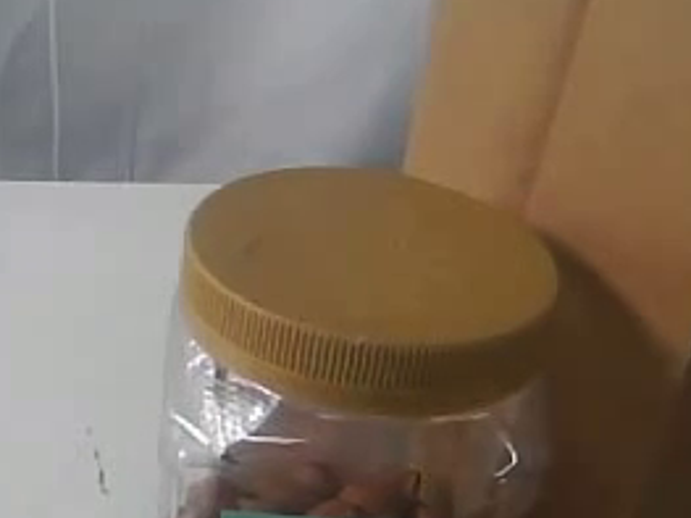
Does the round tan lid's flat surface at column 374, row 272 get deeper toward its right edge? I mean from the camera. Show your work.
Normal (right, down, forward): x=0.17, y=-0.89, z=-0.43
Result: yes
